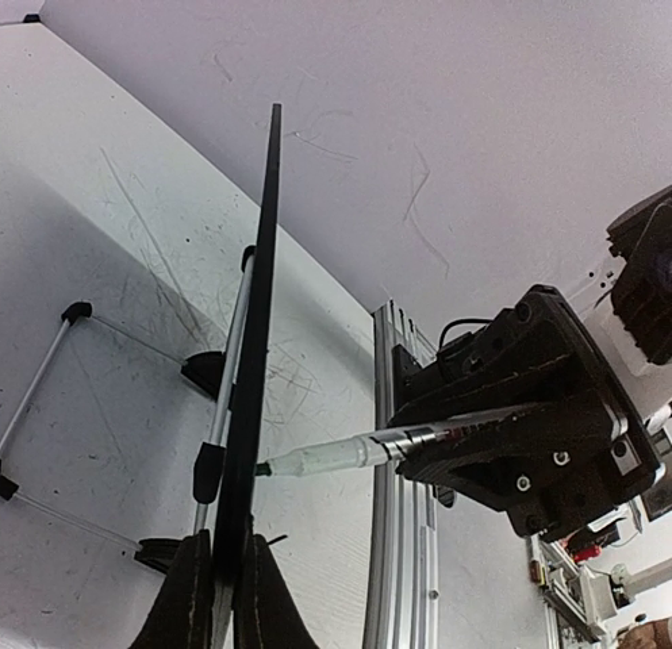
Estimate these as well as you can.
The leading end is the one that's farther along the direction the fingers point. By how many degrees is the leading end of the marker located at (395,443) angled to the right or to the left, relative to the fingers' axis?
To the right by 75 degrees.
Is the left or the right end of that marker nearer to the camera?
The left end.
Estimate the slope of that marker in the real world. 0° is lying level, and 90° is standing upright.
30 degrees.
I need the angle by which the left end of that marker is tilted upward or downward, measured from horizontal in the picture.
Downward by 14 degrees.
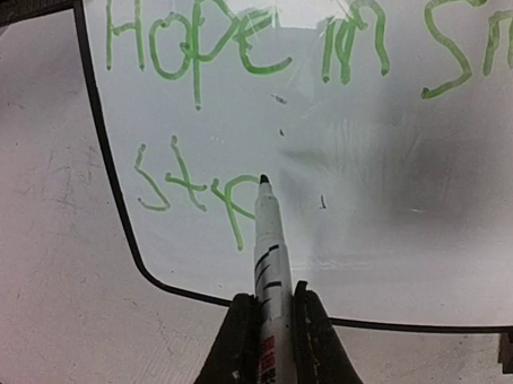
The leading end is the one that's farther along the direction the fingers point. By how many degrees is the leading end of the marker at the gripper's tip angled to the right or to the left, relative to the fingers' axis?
To the left by 2 degrees.
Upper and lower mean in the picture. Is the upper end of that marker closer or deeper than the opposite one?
Deeper.
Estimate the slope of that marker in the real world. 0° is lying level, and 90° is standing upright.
33 degrees.
